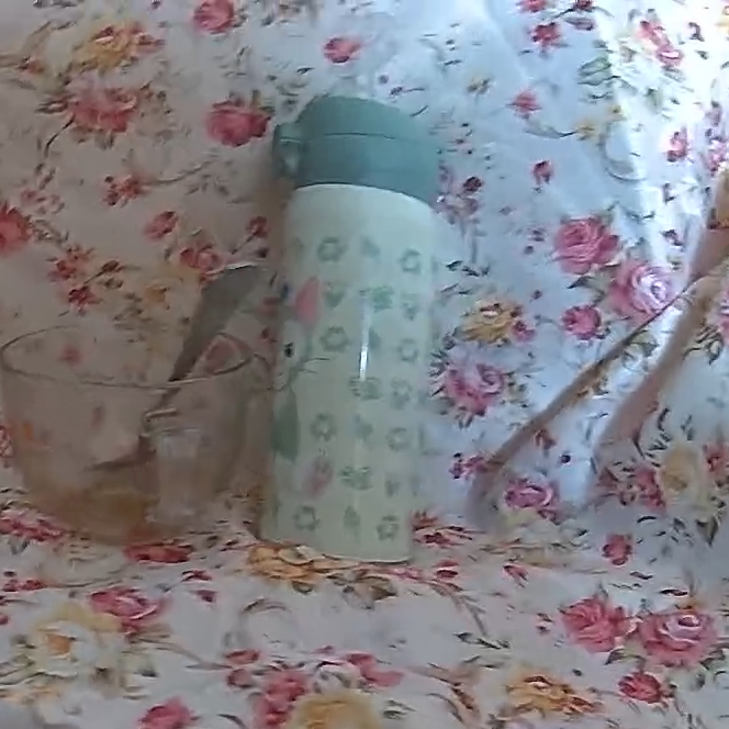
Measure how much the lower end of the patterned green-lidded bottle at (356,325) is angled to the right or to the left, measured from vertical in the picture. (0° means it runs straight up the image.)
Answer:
2° to the left
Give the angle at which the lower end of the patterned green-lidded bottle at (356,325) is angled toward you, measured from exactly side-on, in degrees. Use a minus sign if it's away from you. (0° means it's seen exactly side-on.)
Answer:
7
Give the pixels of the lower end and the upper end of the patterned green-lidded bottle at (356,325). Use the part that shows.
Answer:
(339,558) and (357,95)
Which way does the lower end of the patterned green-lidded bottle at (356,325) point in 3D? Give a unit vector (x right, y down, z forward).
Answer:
[-0.09, 0.99, -0.07]
